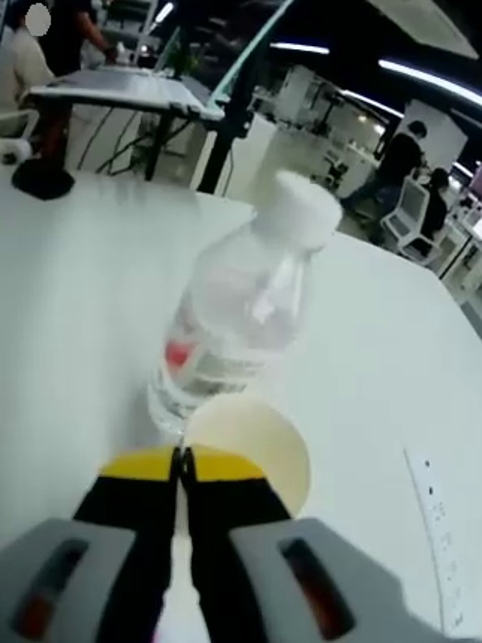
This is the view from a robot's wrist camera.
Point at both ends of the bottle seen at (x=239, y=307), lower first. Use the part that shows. (x=154, y=424) and (x=318, y=186)
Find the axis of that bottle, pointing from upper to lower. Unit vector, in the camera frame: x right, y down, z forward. [-0.51, 0.70, 0.49]
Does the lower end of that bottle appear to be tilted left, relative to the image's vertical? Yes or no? yes
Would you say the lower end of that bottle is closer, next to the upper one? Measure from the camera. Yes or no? no
